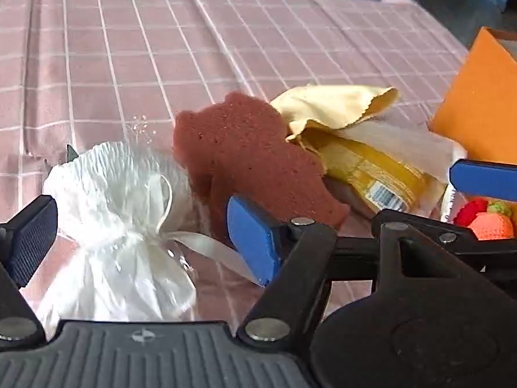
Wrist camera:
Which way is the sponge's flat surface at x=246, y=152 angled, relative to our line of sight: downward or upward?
upward

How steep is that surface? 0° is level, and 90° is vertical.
19 deg

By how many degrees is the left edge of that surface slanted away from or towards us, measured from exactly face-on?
away from us by 6 deg

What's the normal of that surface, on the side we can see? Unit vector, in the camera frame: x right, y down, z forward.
(-0.05, -0.54, -0.84)

